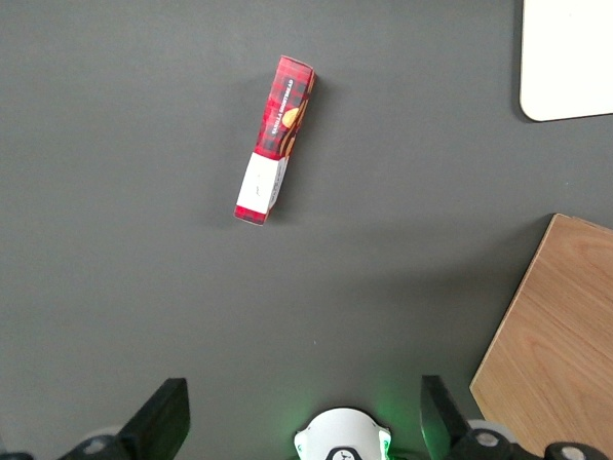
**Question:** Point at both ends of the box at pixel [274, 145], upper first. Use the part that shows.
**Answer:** [301, 62] and [248, 222]

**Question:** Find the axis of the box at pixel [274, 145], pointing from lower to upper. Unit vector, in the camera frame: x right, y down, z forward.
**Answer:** x=0.34, y=-0.90, z=-0.27

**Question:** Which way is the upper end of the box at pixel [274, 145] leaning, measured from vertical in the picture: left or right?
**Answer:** right

